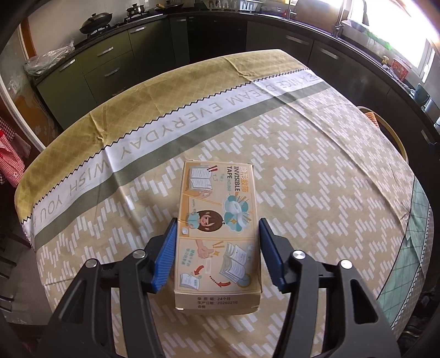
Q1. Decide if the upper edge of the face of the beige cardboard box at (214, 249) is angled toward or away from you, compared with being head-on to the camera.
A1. Away

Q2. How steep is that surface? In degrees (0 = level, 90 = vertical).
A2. 4 degrees

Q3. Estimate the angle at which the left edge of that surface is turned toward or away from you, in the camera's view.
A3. 1 degree toward

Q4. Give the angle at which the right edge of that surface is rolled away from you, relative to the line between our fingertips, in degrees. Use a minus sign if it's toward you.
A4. 2

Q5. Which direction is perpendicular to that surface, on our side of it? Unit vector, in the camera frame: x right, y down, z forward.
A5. (0.05, -0.54, -0.84)

